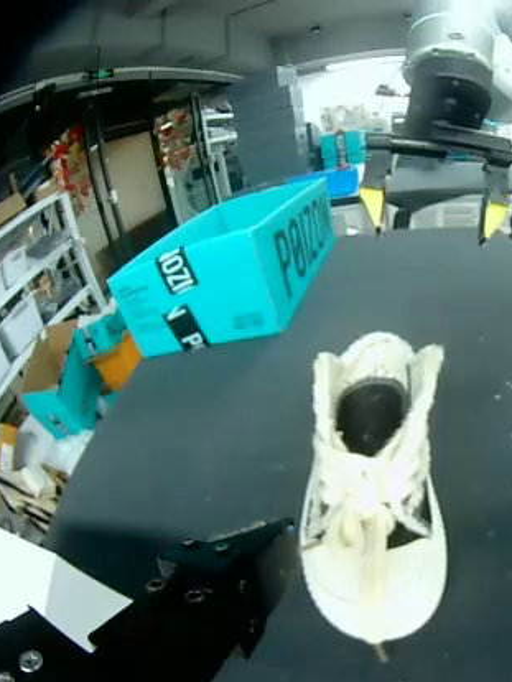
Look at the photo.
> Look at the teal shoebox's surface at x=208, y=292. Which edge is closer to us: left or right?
The right edge
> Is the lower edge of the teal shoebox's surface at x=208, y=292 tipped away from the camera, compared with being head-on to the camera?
Yes
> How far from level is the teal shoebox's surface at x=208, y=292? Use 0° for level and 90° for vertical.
90 degrees
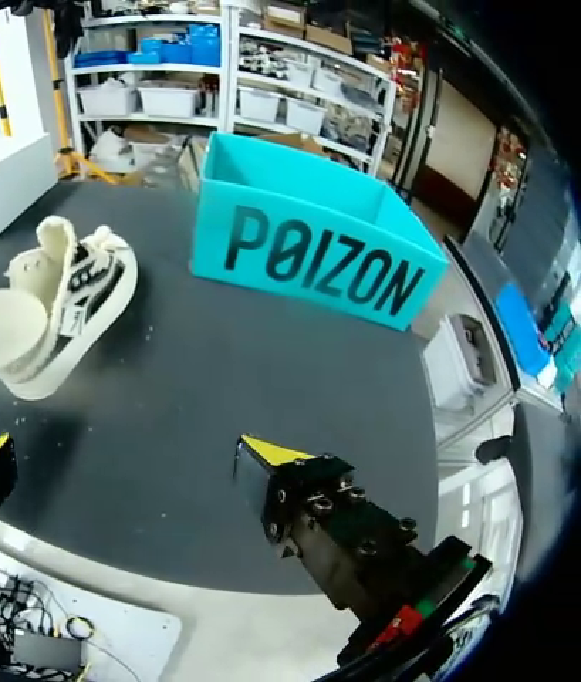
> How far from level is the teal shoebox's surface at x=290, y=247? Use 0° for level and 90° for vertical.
90 degrees
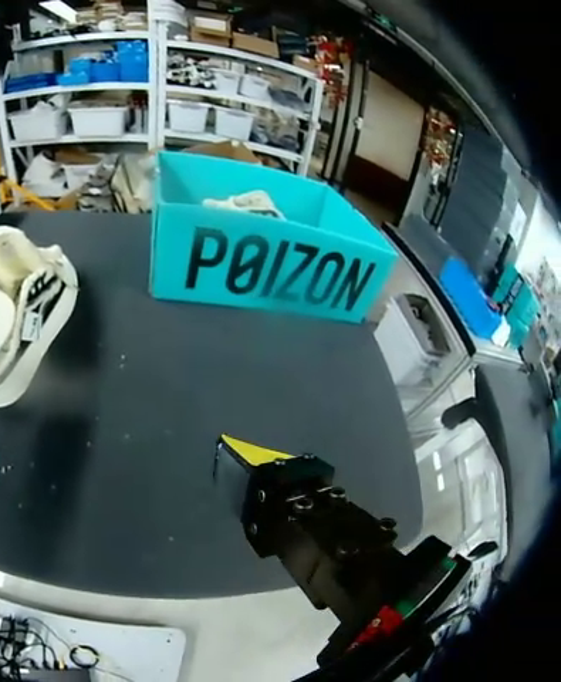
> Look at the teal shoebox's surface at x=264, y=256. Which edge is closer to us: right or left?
The left edge
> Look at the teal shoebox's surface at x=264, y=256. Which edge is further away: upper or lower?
The lower edge
